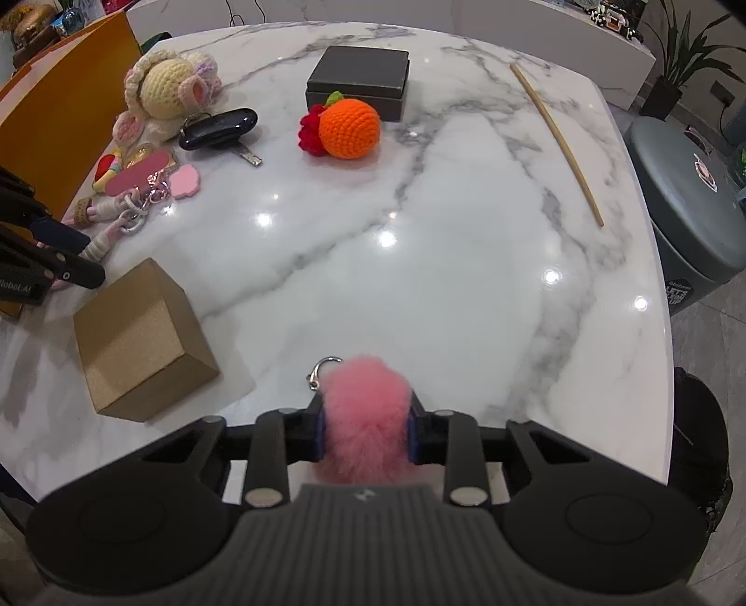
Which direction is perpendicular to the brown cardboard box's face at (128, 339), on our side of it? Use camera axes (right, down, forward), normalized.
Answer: (0.03, -0.39, -0.92)
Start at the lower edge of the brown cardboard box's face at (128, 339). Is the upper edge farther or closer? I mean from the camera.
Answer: farther
